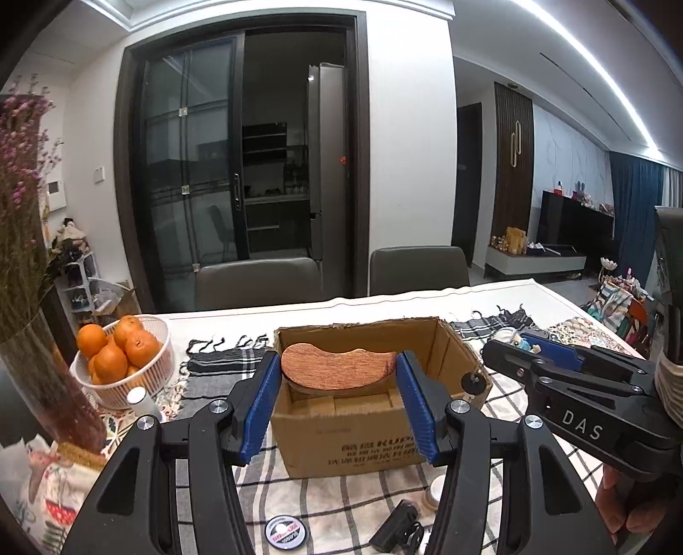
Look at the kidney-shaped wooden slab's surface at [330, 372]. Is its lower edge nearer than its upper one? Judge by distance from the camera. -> Yes.
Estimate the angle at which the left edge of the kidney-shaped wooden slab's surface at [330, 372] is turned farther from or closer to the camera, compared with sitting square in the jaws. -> Closer to the camera by 7 deg.
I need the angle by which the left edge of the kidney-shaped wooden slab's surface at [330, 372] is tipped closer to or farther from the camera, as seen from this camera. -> Closer to the camera by 7 deg.
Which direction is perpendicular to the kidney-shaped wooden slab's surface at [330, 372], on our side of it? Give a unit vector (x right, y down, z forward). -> x=0.14, y=-0.66, z=-0.74
